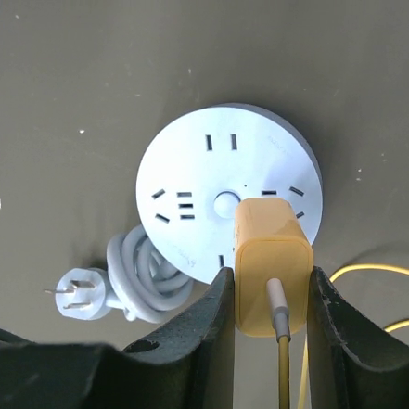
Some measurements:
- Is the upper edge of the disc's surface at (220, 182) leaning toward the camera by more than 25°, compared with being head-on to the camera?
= no
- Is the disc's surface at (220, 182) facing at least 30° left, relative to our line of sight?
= no
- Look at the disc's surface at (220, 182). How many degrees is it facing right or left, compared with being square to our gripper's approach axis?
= 6° left
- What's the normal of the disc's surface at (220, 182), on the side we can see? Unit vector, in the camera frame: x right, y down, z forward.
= [-0.28, 0.29, -0.91]
